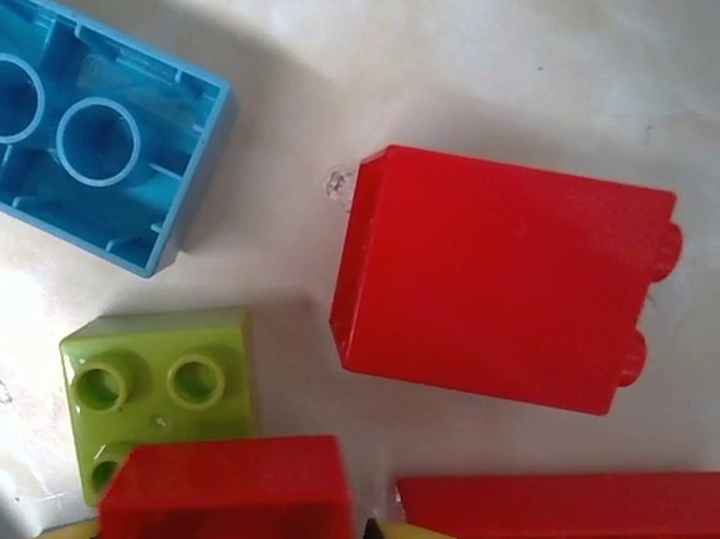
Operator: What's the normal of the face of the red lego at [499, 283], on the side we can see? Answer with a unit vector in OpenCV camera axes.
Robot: x=0.12, y=0.10, z=-0.99
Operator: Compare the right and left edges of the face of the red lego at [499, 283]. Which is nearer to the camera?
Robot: Left
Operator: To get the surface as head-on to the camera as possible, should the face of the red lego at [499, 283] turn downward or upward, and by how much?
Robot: Turn it up by 8 degrees
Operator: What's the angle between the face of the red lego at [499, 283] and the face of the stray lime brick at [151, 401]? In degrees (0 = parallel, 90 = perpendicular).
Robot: 3 degrees
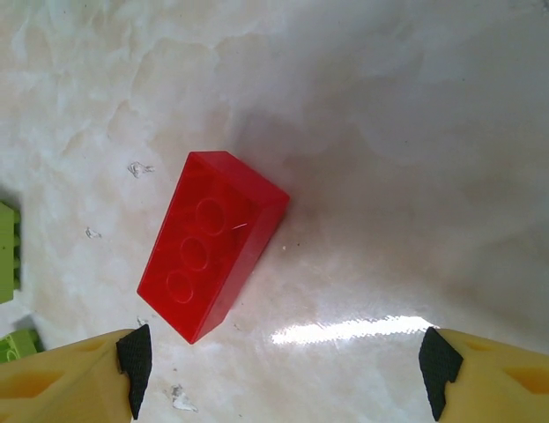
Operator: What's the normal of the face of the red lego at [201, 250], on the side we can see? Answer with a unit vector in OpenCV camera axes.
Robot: x=-0.50, y=0.16, z=-0.85
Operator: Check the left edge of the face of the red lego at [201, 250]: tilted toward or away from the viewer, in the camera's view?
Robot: Away
